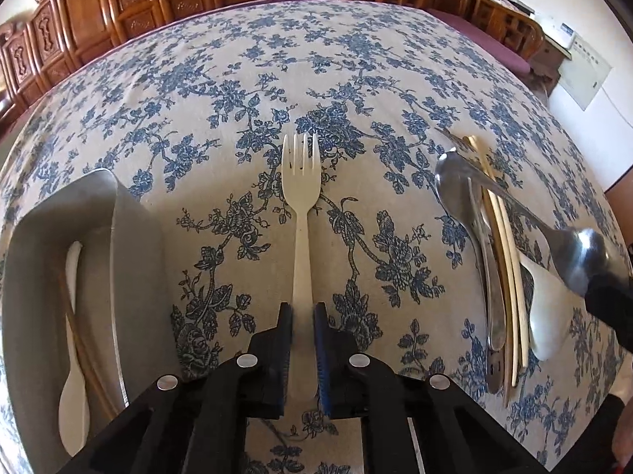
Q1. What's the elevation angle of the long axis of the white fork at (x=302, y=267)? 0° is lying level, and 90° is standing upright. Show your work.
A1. Ends: upper (x=299, y=133); lower (x=305, y=401)
Axis, lower to upper (right, down, forward): x=-0.04, y=-0.89, z=0.46
Up: x=0.04, y=-0.42, z=-0.91
Result: 3 deg

